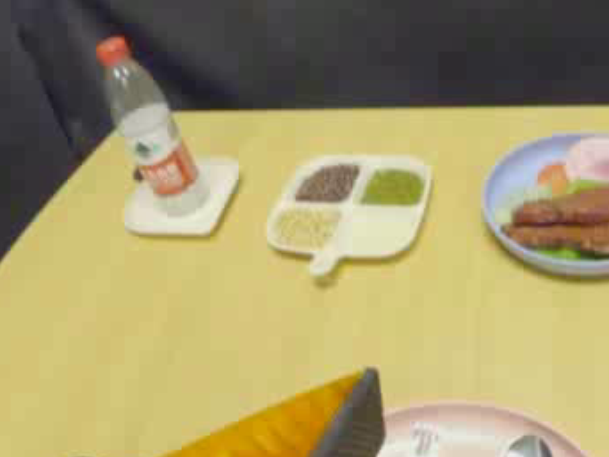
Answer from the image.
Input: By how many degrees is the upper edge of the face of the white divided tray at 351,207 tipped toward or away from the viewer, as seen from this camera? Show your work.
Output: Normal (right, down, forward): (-0.26, -0.63, -0.73)
Result: 42° away
